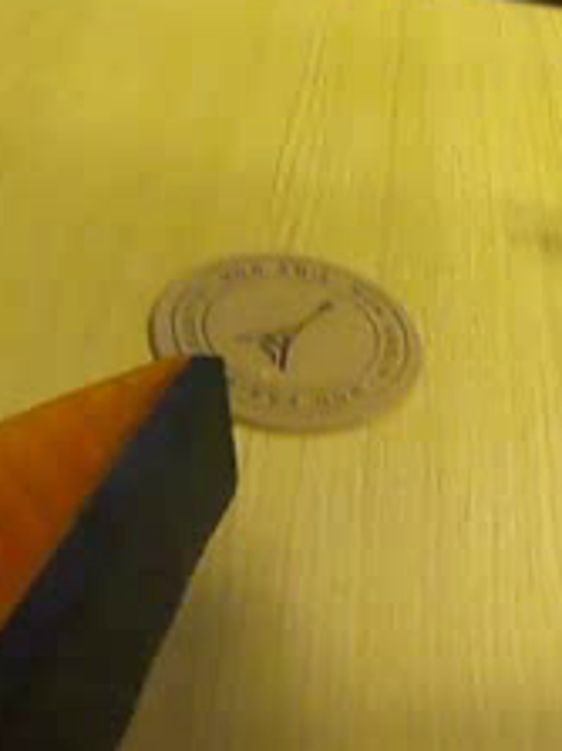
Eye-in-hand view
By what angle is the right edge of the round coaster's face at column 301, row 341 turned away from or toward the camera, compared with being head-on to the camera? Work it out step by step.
Normal (right, down, forward): (0.10, -0.60, -0.79)
Result: away from the camera by 9°
